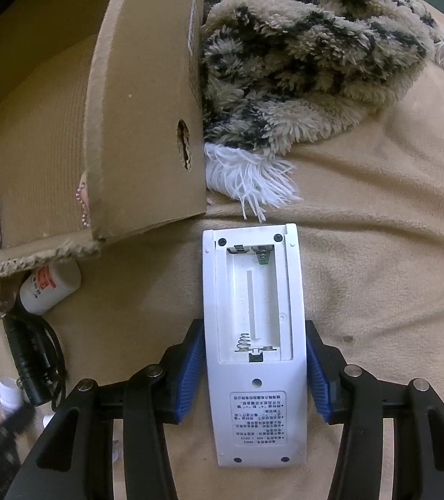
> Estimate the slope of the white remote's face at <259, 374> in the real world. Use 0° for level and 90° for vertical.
7 deg
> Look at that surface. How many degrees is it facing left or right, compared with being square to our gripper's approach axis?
left by 6 deg
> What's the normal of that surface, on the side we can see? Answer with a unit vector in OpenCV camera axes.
x=-0.21, y=-0.27, z=-0.94
